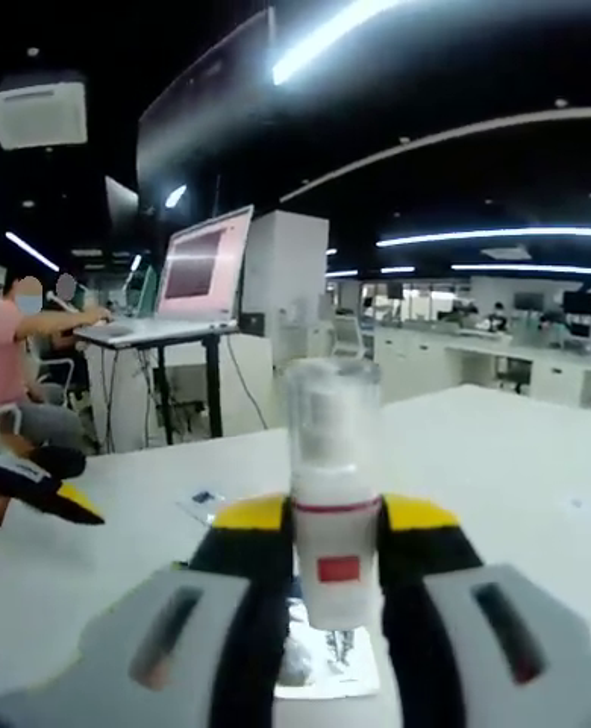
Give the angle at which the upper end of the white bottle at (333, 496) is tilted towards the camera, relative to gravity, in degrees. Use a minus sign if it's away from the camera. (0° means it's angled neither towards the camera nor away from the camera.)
1
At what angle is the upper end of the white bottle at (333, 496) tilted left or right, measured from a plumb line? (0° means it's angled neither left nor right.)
Left by 4 deg
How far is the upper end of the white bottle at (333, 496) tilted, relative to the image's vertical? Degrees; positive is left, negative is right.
2
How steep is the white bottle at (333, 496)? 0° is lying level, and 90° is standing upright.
86 deg
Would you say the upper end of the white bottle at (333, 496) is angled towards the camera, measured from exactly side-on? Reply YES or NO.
YES
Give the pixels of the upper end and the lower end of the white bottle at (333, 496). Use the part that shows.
(329, 359) and (338, 630)
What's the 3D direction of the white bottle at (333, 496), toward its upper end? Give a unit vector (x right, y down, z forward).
(-0.05, -0.98, -0.17)
